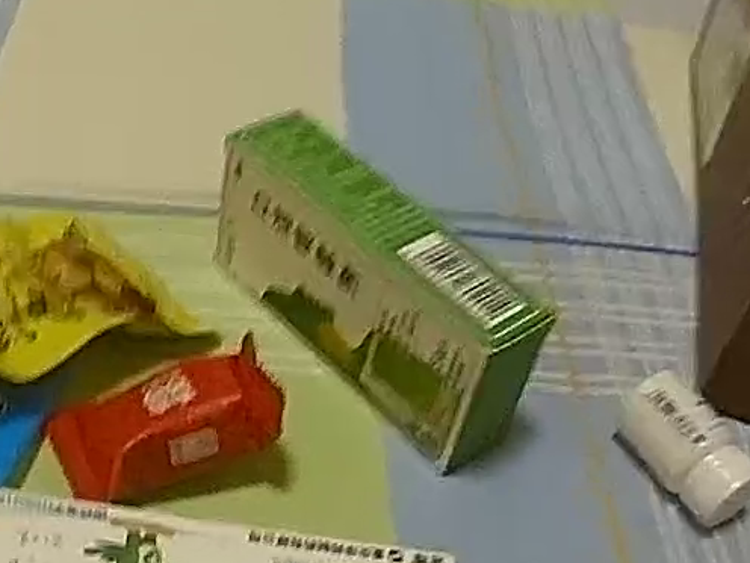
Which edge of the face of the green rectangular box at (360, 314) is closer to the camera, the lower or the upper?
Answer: the upper edge
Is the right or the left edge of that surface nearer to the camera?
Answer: the right edge
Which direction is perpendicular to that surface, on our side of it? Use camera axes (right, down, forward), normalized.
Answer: (-0.70, 0.35, -0.62)
